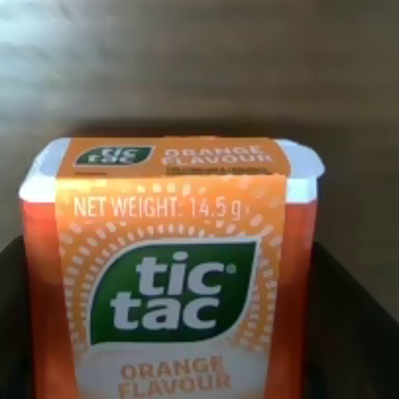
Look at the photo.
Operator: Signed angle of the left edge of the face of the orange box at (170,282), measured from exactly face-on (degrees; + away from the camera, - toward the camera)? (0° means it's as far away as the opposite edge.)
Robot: -5
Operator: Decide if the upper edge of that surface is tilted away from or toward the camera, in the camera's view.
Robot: toward
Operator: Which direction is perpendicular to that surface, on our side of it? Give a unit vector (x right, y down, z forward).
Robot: (0.12, 0.40, -0.91)
